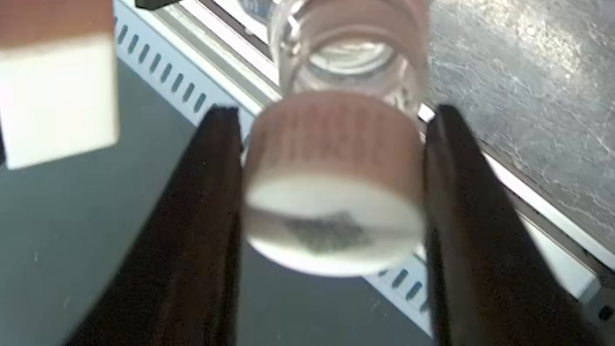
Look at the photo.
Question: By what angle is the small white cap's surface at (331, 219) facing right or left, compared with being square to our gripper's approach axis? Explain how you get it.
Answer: Normal (right, down, forward): (-0.05, 0.76, -0.65)
Fingers: (0.03, -0.83, 0.55)
Result: Left by 1°.

